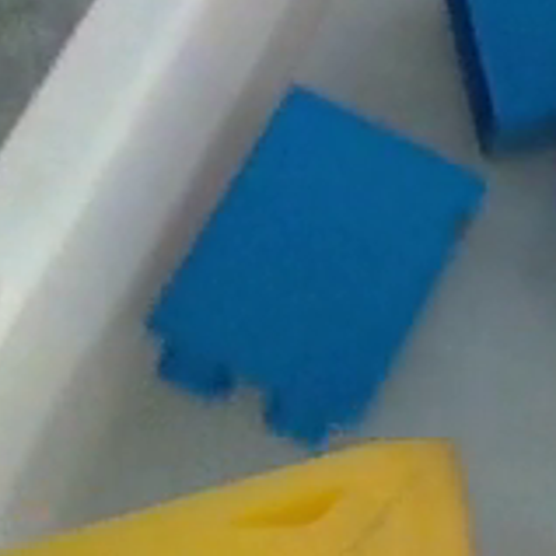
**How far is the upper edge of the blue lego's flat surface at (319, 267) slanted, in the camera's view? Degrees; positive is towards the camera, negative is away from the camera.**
-3

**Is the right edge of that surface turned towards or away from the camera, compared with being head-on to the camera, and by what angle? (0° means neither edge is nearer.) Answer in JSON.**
{"direction": "towards", "degrees": 4}

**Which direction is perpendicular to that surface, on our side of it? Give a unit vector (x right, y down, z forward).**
(-0.10, -0.04, -0.99)

